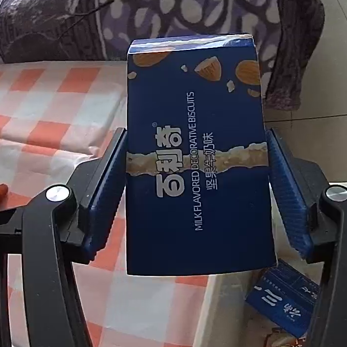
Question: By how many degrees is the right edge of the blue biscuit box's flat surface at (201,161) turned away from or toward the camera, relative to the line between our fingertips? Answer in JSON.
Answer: {"direction": "toward", "degrees": 1}

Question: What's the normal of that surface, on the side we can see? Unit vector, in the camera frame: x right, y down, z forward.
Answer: (-0.09, -0.06, -0.99)

